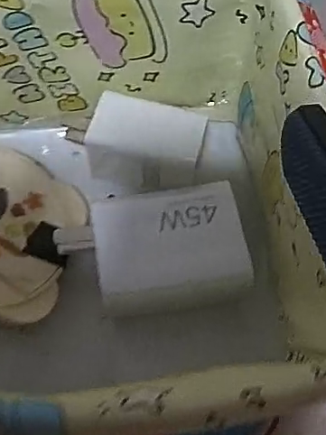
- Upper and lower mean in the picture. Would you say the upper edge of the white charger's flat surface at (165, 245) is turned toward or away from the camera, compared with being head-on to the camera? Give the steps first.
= Normal (right, down, forward): (0.01, -0.38, -0.93)
Result: Away from the camera.
